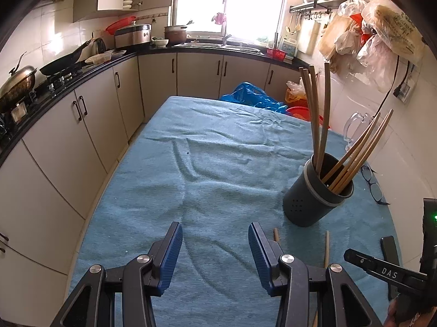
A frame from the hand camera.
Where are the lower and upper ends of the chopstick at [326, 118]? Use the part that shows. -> [317, 175] and [327, 62]
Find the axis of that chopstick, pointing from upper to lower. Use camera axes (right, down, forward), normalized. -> [0.25, 0.74, 0.62]
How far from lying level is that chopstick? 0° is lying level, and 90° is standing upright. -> 68 degrees.
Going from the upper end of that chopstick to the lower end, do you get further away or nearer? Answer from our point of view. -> Further away.
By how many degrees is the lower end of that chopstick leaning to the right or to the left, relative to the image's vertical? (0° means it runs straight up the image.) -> 5 degrees left.
